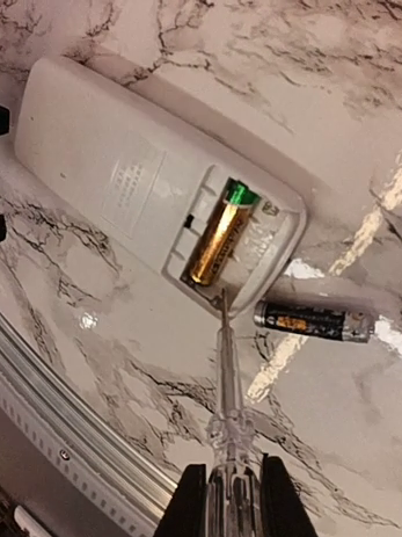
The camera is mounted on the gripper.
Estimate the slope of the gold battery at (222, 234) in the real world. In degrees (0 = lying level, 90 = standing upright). 2 degrees.
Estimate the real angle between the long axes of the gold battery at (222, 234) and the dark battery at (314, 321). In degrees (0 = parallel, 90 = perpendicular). 57 degrees.
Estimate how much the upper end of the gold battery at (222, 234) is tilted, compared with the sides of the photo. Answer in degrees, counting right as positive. 27
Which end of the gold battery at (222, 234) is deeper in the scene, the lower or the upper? Lower.
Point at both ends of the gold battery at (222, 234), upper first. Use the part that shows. (247, 185) and (197, 284)
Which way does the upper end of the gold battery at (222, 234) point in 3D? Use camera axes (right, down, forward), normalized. x=0.37, y=-0.73, z=-0.57
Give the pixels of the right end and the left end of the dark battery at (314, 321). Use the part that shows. (374, 330) and (254, 312)
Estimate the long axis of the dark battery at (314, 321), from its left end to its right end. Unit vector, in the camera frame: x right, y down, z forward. x=0.84, y=0.09, z=-0.53
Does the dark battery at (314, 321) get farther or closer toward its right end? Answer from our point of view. Closer.
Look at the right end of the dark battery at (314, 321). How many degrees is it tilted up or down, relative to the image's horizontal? 8 degrees down.
